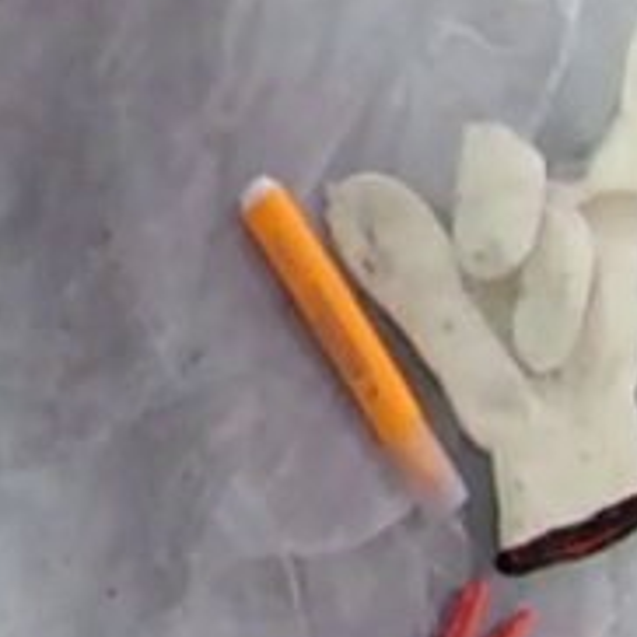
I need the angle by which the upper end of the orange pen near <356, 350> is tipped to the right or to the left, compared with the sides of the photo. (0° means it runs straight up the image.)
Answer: Left by 31°.
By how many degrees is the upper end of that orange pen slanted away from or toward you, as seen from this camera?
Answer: Toward by 3°.
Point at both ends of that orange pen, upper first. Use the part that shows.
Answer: <251, 185> and <451, 514>
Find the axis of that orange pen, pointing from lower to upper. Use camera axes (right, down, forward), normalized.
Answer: x=-0.58, y=-0.82, z=-0.02
